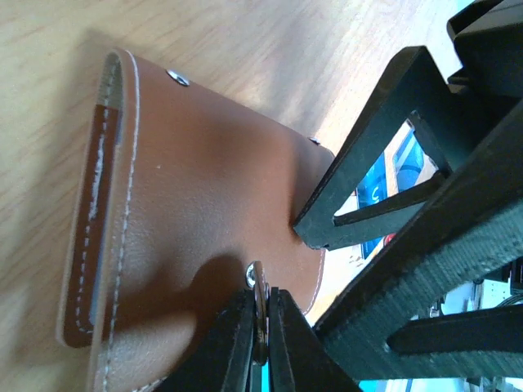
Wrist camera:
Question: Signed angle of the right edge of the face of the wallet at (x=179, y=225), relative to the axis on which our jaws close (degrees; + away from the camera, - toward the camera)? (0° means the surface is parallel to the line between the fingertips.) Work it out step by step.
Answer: Normal (right, down, forward): x=0.80, y=0.02, z=-0.60
Line between the fingertips: x=1.00, y=0.01, z=-0.01
Result: 54

